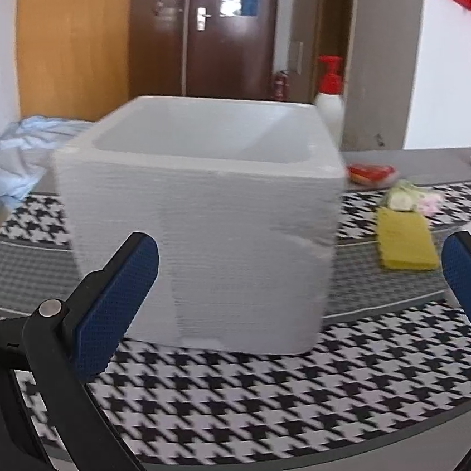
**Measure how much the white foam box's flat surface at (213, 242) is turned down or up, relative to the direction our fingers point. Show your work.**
Normal (right, down, forward): (-0.08, 0.58, -0.81)
Fingers: (0.16, -0.53, 0.83)
Result: Down by 3°

